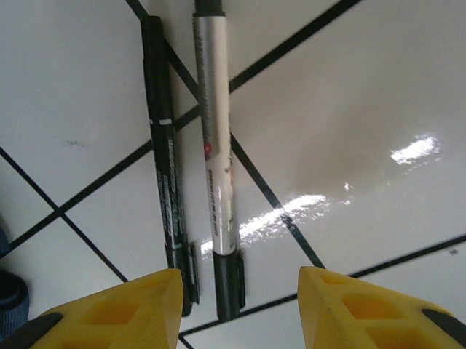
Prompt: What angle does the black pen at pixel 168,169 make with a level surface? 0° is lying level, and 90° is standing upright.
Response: 0°

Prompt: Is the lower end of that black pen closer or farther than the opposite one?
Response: Farther

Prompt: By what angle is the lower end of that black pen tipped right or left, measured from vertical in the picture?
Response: Right by 8°

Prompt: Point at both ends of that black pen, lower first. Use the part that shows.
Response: 189,315 and 147,16

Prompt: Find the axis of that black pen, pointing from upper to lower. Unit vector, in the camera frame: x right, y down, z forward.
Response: x=0.03, y=0.91, z=0.41

